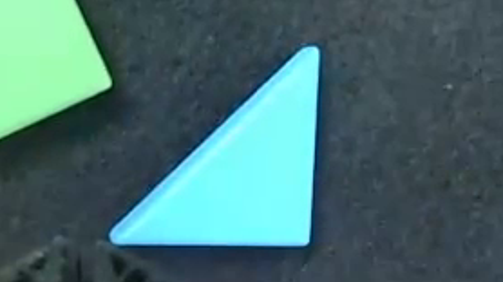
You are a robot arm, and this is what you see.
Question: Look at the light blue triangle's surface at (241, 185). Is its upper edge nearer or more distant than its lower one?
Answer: Nearer

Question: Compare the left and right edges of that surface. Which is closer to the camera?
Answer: The left edge

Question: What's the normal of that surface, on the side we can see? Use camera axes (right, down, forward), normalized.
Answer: (0.20, 0.12, -0.97)

